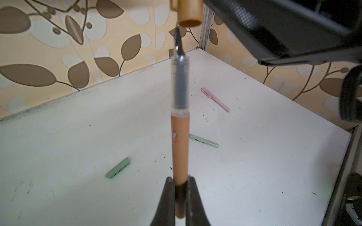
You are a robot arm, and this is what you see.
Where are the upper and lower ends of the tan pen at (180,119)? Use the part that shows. (179,27) and (180,218)
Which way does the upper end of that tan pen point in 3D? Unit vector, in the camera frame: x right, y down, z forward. (0.00, -0.96, -0.27)
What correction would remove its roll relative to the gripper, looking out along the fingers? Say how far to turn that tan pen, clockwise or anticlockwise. 0 deg.
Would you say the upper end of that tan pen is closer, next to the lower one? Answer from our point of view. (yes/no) Yes.
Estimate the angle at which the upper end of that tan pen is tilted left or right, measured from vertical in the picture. 0 deg.
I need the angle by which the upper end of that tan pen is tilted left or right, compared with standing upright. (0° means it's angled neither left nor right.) Left by 5 deg.
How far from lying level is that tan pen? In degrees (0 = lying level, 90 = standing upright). 57 deg.
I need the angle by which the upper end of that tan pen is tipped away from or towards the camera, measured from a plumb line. Away by 33 deg.
